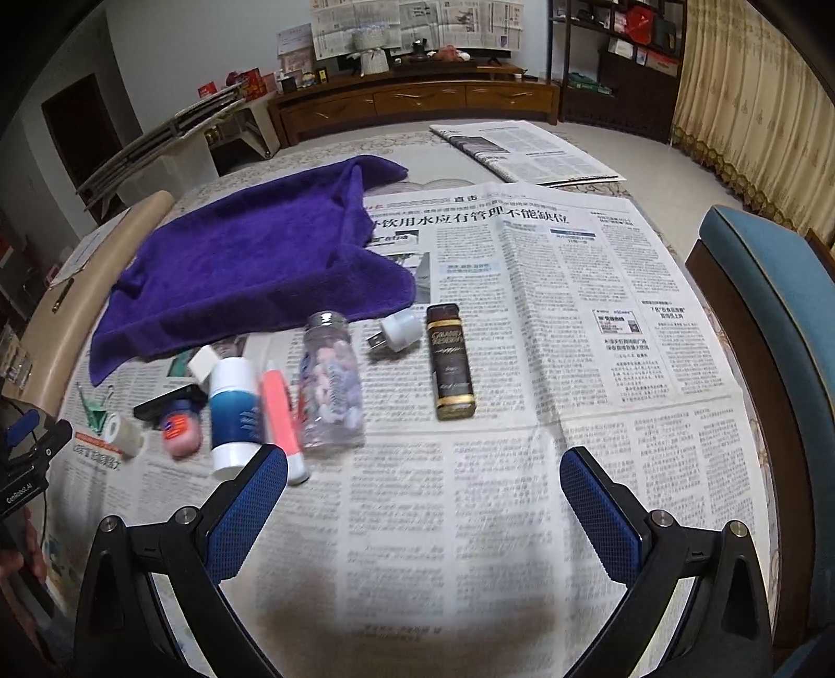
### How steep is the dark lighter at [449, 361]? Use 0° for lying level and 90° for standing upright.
1°

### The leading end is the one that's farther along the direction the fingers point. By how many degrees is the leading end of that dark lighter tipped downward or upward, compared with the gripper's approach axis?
43° up

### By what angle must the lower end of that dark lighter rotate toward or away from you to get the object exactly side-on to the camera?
Turn it 31° away from me

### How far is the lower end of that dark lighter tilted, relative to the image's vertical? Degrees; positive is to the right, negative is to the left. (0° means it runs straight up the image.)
11

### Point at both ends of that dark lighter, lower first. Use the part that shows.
[460, 419] and [438, 303]

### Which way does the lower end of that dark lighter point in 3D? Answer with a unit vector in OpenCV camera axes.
[0.11, 0.81, -0.57]

